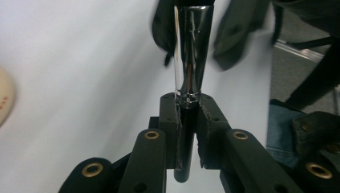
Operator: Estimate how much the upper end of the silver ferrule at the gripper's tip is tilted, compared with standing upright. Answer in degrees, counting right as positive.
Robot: -16
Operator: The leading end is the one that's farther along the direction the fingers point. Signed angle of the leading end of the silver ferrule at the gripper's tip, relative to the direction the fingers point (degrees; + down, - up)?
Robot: 70
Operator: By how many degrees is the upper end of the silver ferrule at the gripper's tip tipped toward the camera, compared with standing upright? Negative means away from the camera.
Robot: -22
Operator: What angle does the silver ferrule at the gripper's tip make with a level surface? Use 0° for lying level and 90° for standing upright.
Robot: 64 degrees
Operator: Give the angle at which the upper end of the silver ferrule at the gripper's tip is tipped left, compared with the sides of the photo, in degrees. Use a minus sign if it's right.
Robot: -5
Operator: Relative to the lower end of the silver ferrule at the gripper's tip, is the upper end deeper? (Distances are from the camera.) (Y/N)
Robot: N
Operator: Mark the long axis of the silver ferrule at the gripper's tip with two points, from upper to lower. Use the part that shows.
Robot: (194, 5) and (186, 108)
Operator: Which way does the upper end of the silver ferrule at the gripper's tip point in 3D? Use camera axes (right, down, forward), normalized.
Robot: x=0.01, y=-0.79, z=-0.61
